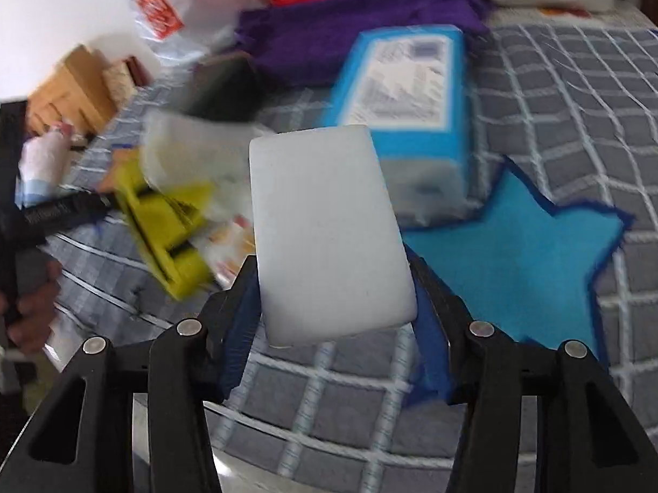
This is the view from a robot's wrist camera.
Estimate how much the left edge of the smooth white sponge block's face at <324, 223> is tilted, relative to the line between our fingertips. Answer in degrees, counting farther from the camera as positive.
1

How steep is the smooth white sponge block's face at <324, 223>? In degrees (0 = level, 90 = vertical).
20°

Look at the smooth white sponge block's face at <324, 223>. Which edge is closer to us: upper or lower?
lower

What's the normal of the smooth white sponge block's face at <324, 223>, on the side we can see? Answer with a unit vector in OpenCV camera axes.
[-0.03, -0.32, -0.95]

